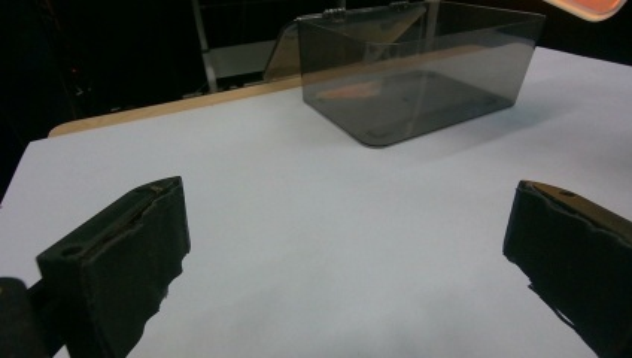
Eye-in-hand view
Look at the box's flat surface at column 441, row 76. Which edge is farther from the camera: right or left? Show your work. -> Normal (right, down, forward): (0.46, 0.52, -0.72)
Result: right
